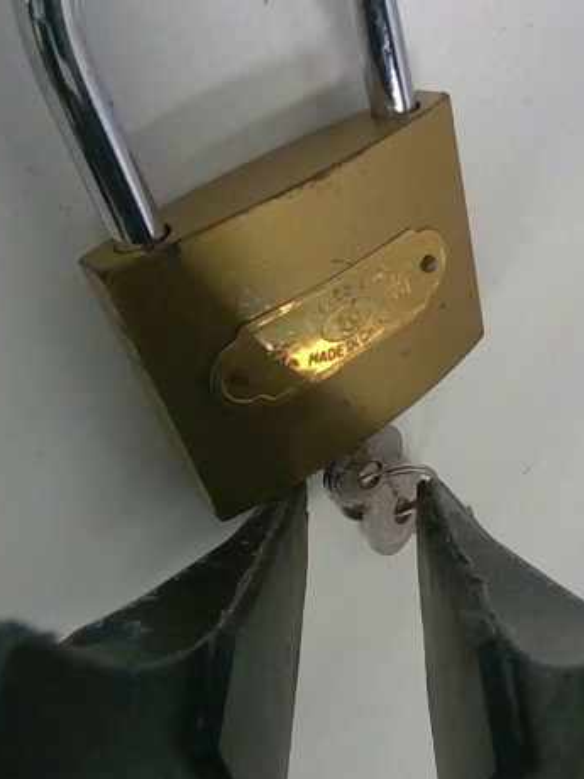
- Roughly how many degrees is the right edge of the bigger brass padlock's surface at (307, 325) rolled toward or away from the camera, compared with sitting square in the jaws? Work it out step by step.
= Normal (right, down, forward): (0.53, 0.37, -0.77)
Line between the fingertips: (0.99, 0.00, -0.10)
Result: 37° away from the camera
